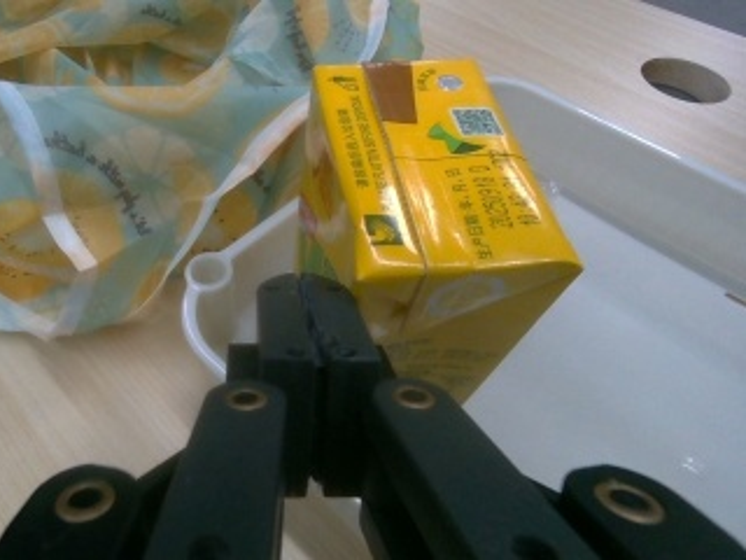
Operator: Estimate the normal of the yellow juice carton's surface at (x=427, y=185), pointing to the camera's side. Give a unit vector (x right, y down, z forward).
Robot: (0.13, -0.46, -0.88)
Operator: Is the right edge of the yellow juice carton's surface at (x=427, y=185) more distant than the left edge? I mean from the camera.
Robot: yep
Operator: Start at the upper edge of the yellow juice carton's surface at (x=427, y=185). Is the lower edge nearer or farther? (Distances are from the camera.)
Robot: nearer
